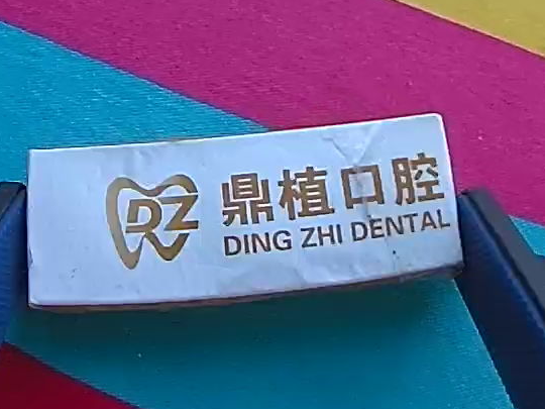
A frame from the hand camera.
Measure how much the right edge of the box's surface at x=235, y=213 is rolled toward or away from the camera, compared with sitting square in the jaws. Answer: 0 deg
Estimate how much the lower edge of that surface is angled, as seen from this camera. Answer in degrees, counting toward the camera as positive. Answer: 11
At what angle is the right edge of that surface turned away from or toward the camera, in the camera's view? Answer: 0 deg
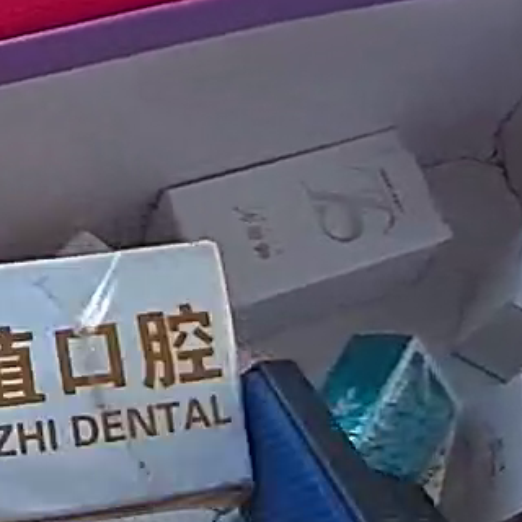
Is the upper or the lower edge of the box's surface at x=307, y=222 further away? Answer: the upper edge
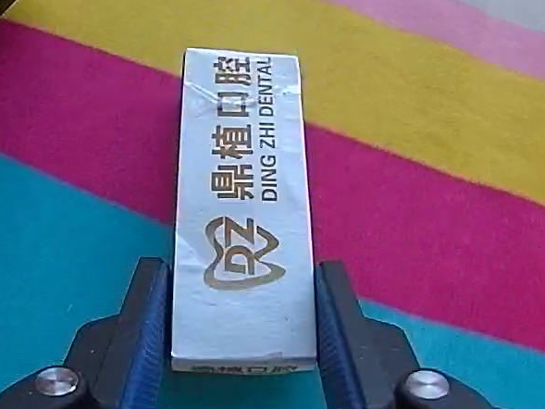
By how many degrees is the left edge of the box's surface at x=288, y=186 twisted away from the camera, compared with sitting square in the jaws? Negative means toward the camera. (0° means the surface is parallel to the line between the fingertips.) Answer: -5
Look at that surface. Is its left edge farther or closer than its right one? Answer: closer
